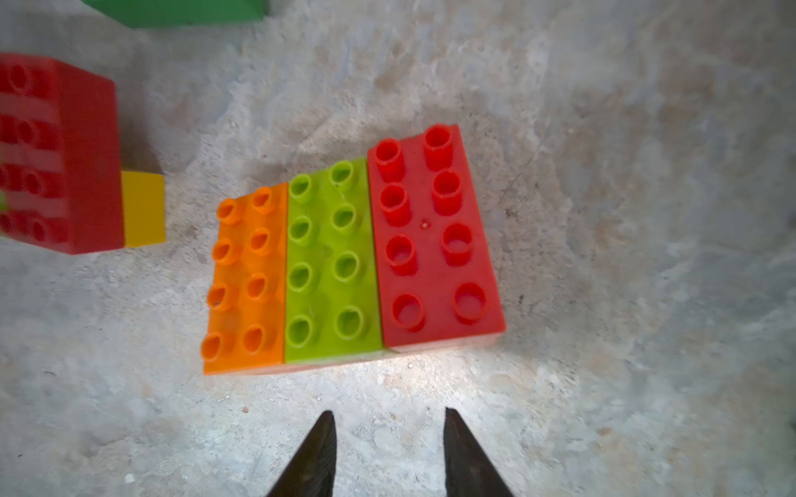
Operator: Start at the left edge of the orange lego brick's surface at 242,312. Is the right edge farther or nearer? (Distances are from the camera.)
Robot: Nearer
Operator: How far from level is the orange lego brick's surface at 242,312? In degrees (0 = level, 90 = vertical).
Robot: 28°
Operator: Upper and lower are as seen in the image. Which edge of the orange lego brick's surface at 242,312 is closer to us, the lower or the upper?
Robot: The lower edge
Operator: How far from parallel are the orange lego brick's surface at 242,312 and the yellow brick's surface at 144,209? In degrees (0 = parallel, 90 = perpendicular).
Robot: 77°
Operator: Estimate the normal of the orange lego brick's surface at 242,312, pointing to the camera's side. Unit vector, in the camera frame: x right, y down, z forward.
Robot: (-0.28, -0.31, -0.91)
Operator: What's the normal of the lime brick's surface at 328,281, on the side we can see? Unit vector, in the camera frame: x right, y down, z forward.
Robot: (-0.24, -0.31, -0.92)
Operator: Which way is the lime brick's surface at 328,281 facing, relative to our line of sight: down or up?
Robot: Up
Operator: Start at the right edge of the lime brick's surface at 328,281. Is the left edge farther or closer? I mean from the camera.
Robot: Farther
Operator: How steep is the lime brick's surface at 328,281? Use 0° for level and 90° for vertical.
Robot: 27°
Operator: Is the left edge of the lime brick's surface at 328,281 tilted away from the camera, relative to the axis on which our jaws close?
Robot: Yes
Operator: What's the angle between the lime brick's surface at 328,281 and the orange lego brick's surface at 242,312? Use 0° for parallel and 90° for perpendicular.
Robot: 2°
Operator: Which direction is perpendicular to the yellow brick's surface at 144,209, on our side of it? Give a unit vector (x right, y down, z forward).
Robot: (0.98, 0.18, -0.11)
